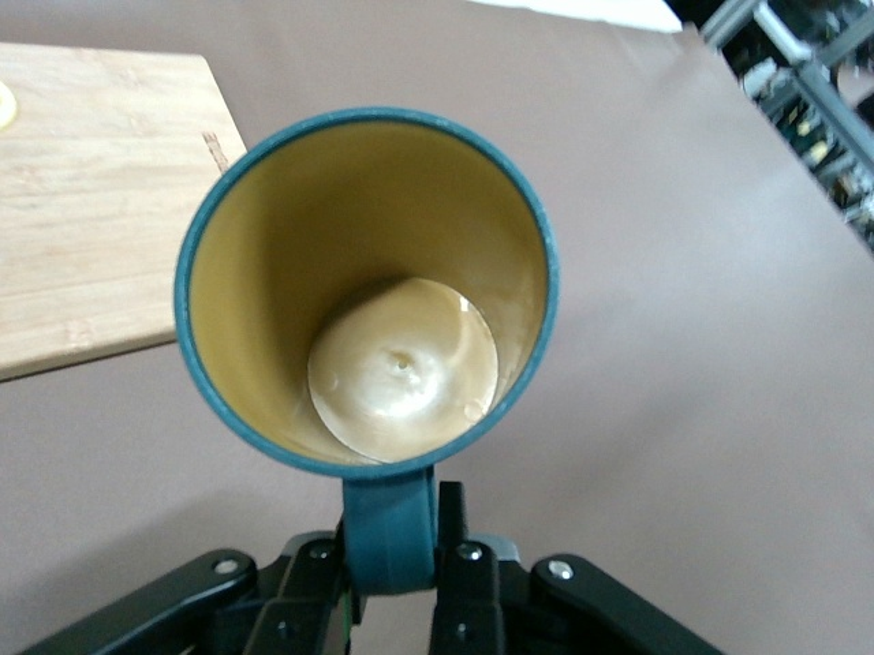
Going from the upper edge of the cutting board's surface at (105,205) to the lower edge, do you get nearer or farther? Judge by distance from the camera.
nearer

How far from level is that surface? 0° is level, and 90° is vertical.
0°

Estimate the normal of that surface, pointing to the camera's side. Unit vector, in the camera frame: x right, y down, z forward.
[0.44, -0.45, -0.77]

